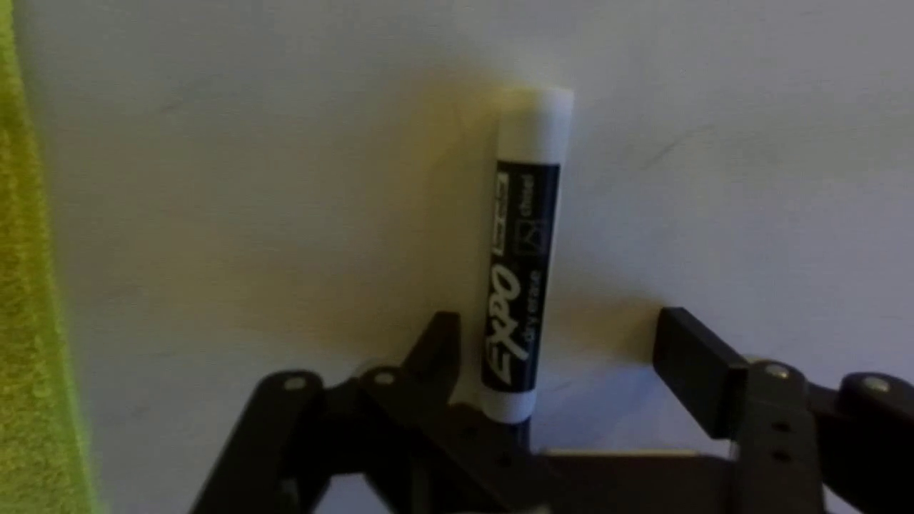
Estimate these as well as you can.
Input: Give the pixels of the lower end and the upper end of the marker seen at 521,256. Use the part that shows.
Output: 505,423 and 537,87
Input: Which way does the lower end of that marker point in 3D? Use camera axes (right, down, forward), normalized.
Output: (-0.06, 0.96, 0.26)
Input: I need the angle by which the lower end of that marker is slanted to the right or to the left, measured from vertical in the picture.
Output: To the left by 6°.
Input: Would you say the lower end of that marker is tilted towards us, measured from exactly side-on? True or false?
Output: False.
